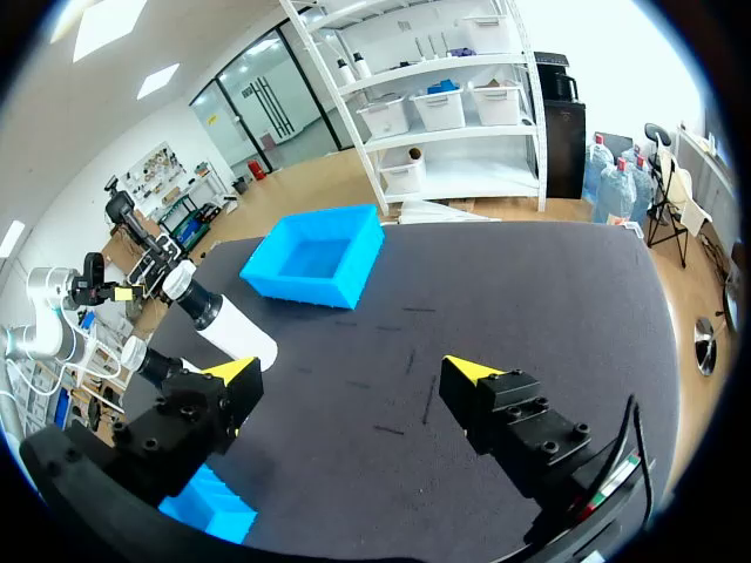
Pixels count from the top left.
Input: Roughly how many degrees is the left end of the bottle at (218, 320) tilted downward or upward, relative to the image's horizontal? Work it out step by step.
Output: Ends: left (167, 275); right (274, 360)
Result: 38 degrees upward
